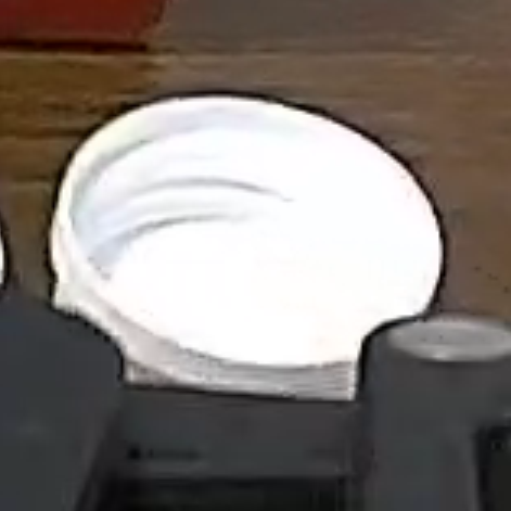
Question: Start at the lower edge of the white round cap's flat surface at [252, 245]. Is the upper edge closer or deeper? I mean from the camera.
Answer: Deeper

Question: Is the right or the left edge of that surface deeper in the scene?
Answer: Right

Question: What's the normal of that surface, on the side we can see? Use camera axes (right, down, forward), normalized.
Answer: (0.14, -0.76, -0.64)

